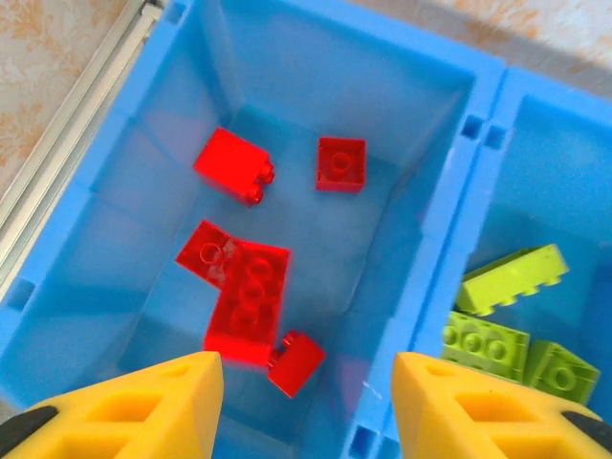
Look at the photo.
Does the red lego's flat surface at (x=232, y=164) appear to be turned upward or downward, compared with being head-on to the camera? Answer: upward
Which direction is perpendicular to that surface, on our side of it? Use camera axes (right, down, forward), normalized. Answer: x=0.02, y=-0.16, z=-0.99
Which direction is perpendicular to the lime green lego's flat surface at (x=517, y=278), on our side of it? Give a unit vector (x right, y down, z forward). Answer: x=0.02, y=-0.21, z=-0.98
